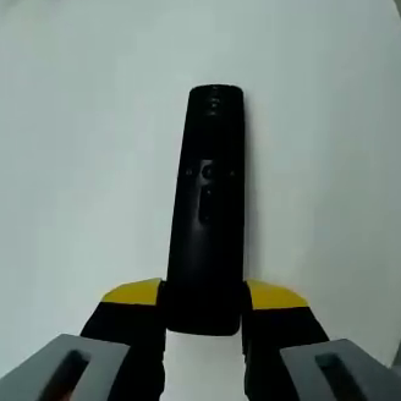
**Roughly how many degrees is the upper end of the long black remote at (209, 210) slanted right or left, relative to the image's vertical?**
3 degrees right

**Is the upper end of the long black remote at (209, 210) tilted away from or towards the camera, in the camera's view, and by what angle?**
17 degrees away

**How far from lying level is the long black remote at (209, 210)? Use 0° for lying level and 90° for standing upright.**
6 degrees

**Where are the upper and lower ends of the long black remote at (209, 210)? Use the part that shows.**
(216, 85) and (202, 334)

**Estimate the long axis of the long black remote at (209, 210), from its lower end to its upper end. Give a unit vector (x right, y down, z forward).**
(0.06, -0.96, 0.26)

